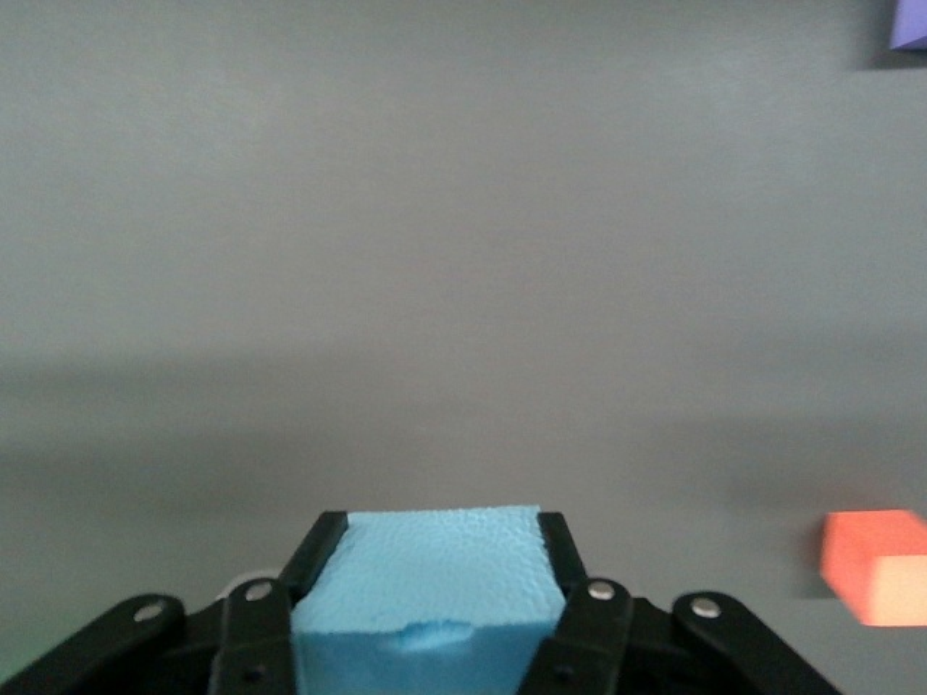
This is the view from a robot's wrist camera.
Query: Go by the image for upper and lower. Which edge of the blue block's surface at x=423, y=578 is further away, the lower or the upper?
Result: the upper edge
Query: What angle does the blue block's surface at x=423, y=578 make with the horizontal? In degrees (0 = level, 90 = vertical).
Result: 82°
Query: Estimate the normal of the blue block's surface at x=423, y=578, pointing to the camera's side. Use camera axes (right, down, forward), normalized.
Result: [-0.07, -0.99, -0.12]
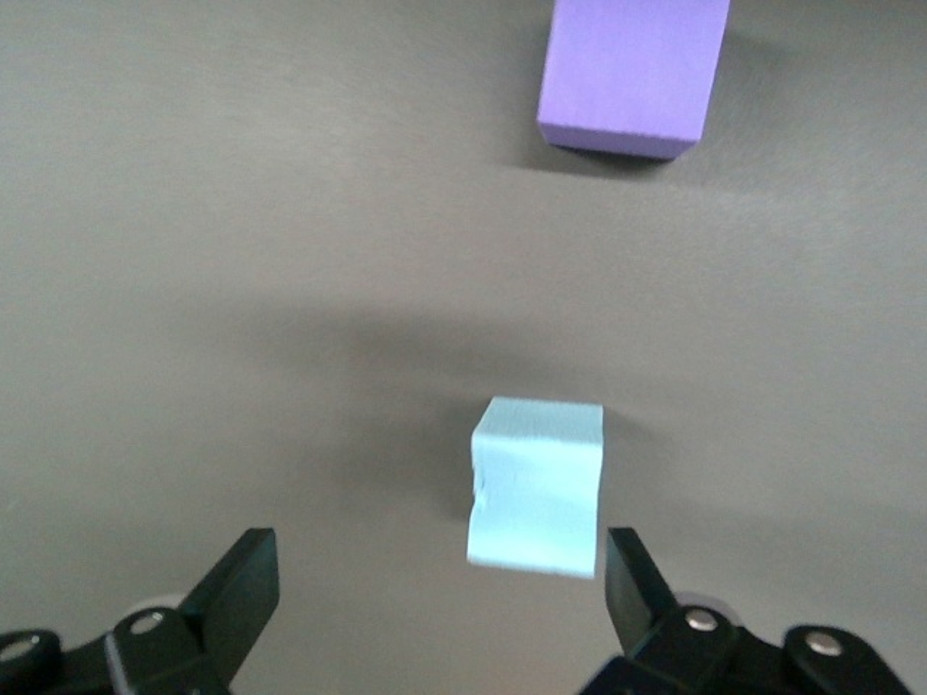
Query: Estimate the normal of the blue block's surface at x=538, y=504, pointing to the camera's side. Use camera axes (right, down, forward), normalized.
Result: [-0.17, 0.17, -0.97]
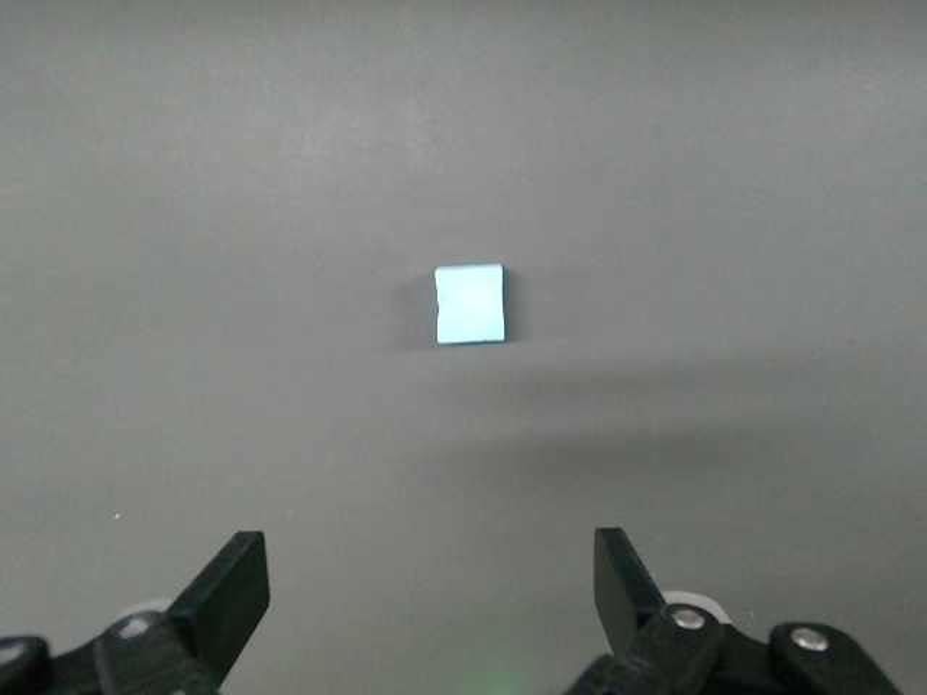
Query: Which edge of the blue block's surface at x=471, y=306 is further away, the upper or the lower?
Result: the lower edge
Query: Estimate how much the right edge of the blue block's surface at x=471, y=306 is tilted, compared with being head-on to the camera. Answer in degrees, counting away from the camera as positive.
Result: -2
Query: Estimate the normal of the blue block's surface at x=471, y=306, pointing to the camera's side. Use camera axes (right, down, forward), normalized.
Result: [-0.05, 0.22, -0.97]
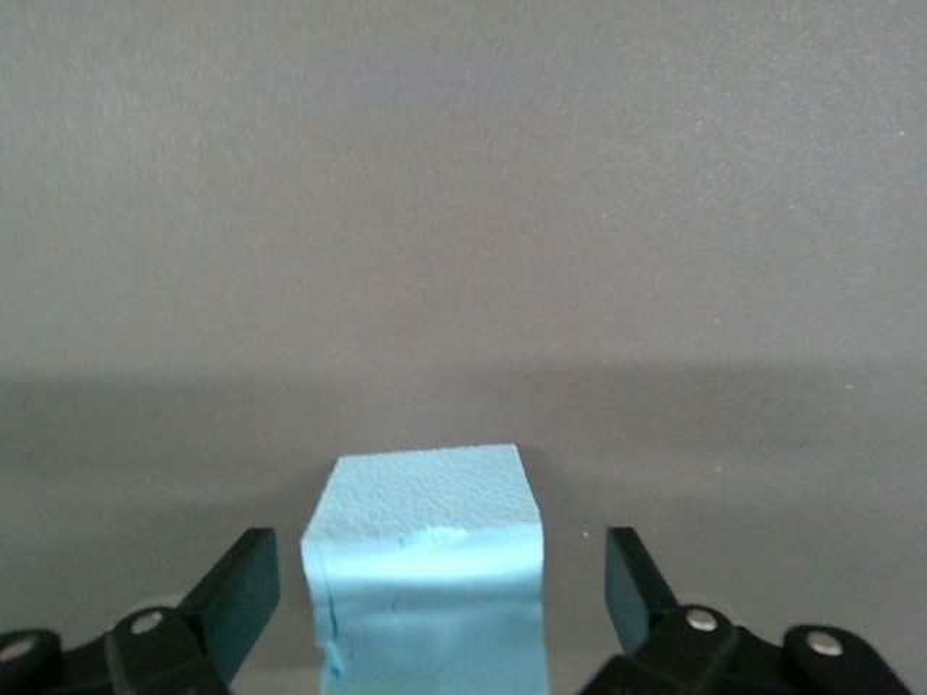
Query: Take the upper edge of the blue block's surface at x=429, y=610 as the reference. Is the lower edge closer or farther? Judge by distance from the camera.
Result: farther
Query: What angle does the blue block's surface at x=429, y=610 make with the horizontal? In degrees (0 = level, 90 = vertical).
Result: 5°
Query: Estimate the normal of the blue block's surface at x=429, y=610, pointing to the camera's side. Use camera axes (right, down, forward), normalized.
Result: [0.08, 0.08, -0.99]
